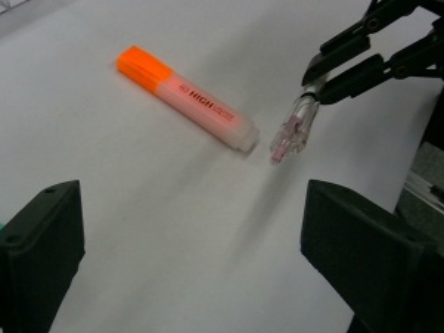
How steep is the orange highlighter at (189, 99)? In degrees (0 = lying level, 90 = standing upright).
1°

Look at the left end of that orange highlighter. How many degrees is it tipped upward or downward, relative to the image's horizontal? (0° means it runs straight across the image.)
Up by 35°

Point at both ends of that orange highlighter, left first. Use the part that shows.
(122, 52) and (254, 144)

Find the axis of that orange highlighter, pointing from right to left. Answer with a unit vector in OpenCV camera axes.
(-0.80, -0.59, 0.06)

